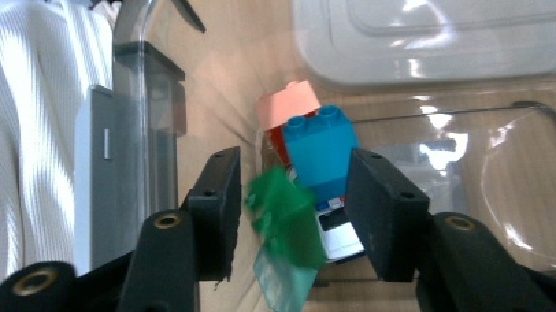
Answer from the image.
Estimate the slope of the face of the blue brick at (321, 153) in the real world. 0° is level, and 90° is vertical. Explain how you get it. Normal (right, down, forward): (-0.07, -0.14, -0.99)
Up: (-0.06, -0.09, -0.99)
Result: 3°
